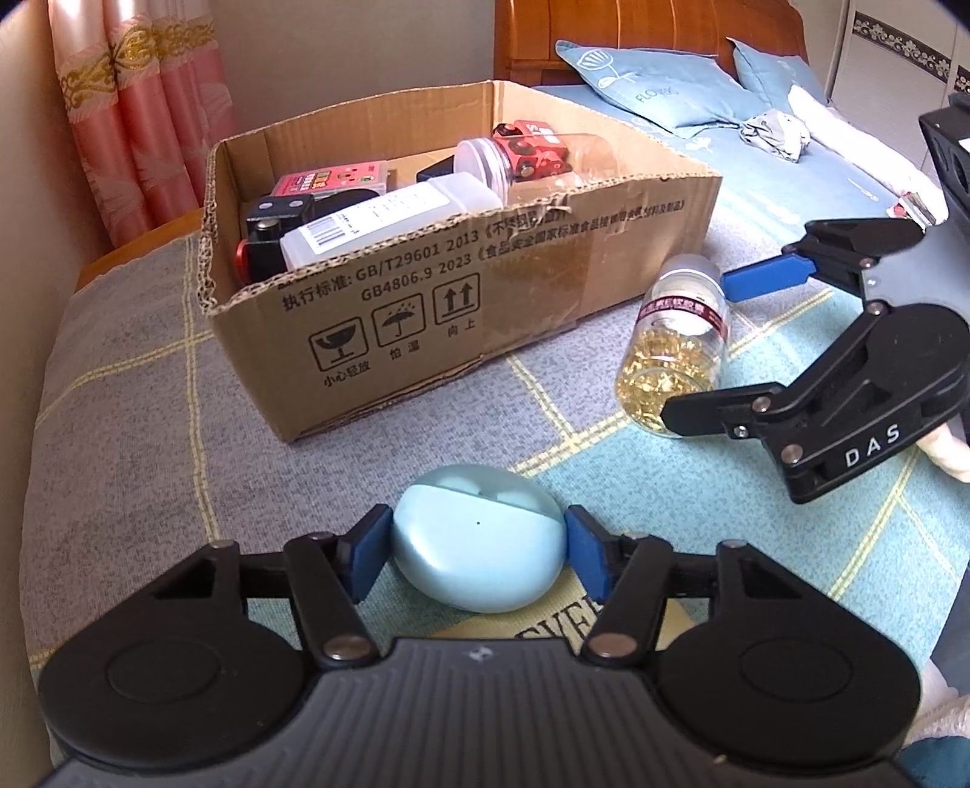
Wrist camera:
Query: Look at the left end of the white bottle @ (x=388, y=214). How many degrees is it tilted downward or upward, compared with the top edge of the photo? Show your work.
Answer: Ends: left (x=283, y=256); right (x=496, y=180)
Result: 20° down
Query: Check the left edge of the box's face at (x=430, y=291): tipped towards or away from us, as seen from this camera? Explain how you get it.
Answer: Normal (right, down, forward): x=0.50, y=0.67, z=-0.55
Result: Towards
